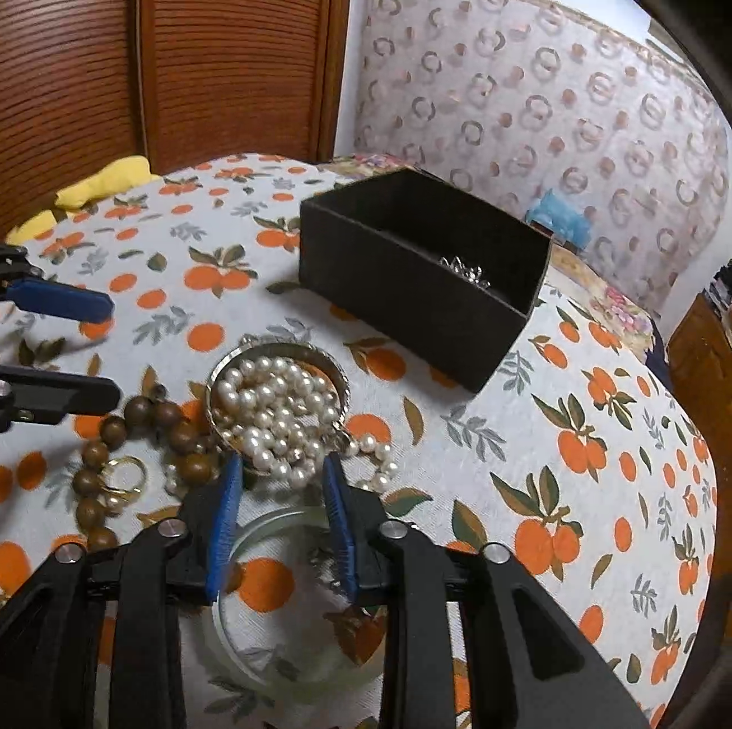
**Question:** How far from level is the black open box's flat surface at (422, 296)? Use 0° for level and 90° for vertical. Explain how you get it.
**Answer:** Normal (right, down, forward): x=-0.57, y=0.55, z=-0.61
Up: x=0.20, y=-0.64, z=-0.74
Result: 89°

